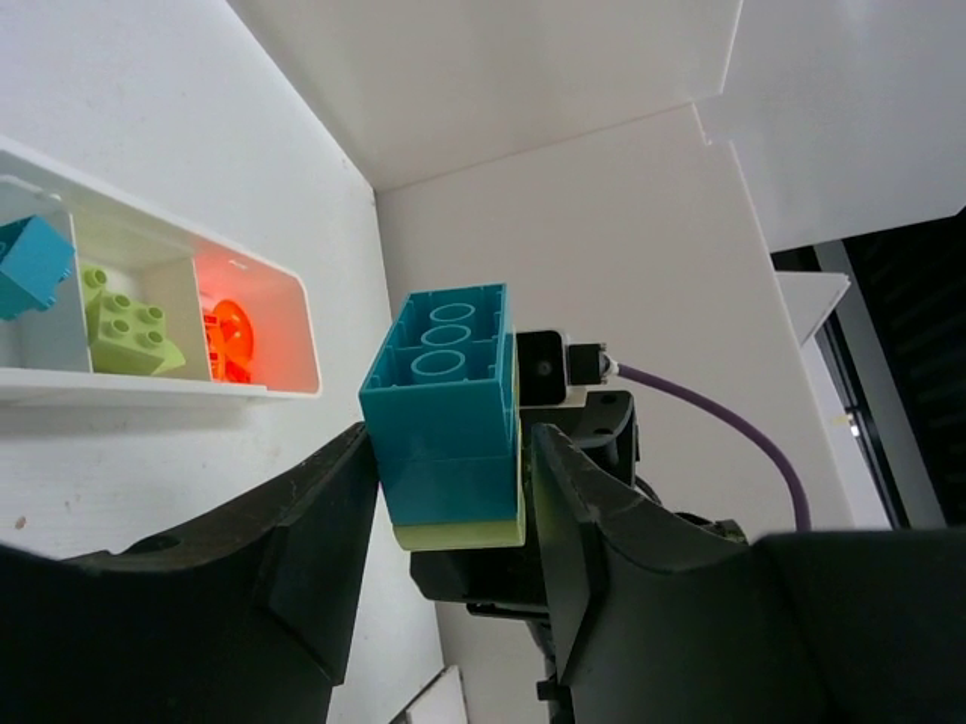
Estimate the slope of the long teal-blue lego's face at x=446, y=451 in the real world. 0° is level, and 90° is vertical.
88°.
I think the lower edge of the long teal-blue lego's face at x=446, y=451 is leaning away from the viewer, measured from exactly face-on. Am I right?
Yes.
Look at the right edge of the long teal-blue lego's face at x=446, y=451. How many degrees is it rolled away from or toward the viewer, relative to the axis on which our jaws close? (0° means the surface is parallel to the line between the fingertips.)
1° away.
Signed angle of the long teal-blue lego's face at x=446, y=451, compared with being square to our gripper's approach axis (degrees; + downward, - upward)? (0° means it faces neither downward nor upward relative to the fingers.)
-18
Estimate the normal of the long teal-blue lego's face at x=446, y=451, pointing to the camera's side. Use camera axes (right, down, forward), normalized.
[0.02, 0.53, -0.85]
